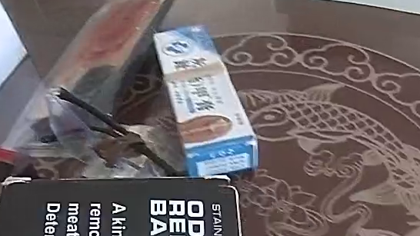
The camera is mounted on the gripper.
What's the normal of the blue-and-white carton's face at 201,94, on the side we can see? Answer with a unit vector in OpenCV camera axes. (-0.11, -0.76, -0.65)
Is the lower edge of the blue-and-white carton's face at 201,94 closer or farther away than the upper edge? Closer
